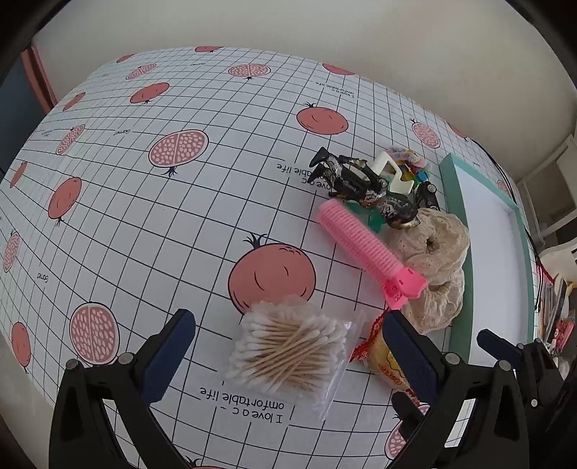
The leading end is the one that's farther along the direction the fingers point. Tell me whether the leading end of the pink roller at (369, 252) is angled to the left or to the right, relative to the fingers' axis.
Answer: left
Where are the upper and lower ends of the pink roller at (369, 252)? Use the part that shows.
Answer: (321, 204) and (414, 301)
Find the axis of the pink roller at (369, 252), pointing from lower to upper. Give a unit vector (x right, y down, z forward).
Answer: (-0.61, -0.68, 0.40)
